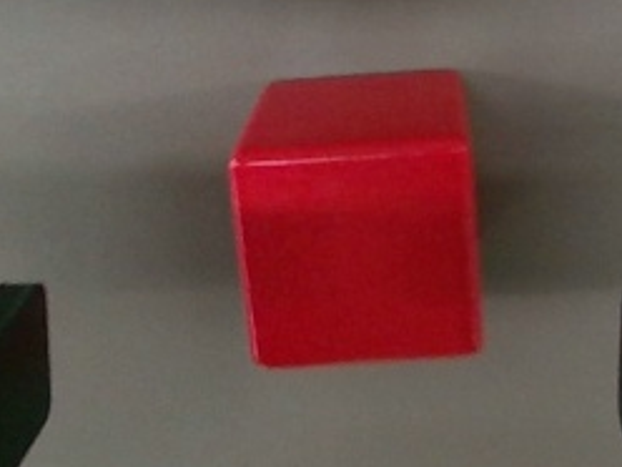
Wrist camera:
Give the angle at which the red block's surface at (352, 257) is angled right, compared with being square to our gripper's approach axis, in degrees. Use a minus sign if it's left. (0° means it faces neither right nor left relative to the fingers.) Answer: 1
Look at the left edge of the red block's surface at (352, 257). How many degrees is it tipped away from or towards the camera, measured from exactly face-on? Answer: 2 deg away from the camera
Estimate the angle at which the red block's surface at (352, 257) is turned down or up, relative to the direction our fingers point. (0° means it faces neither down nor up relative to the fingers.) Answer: 4 deg down
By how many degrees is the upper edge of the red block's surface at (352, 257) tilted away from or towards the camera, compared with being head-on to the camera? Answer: 27 deg towards the camera
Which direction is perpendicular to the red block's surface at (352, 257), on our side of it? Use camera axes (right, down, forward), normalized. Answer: (-0.07, 0.43, -0.90)
